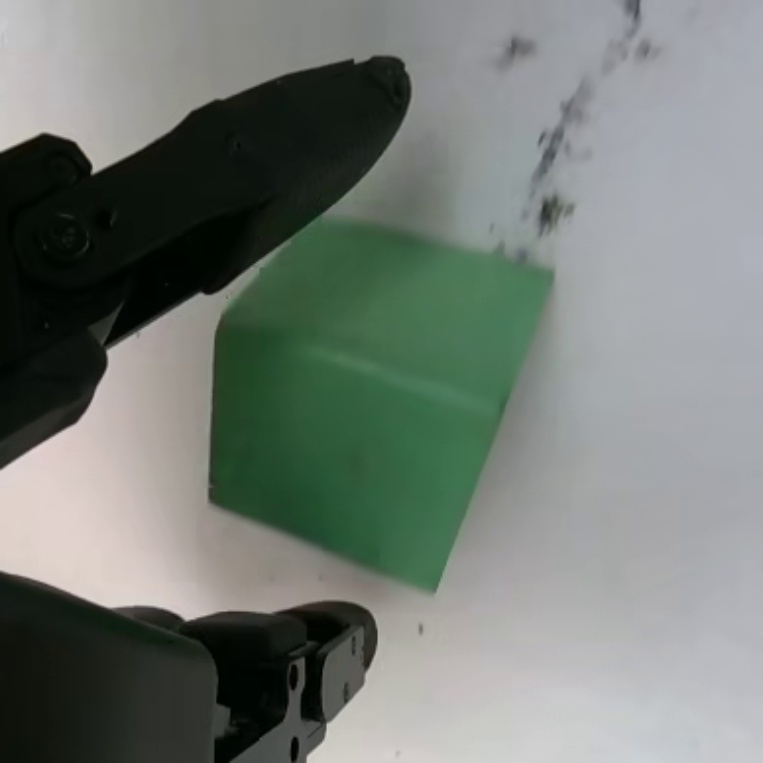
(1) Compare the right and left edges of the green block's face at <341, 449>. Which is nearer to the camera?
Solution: right
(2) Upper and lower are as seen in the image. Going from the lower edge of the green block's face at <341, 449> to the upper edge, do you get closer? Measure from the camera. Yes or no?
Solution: yes
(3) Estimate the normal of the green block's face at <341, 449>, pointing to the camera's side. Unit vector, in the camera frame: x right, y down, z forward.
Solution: [-0.31, 0.47, -0.82]
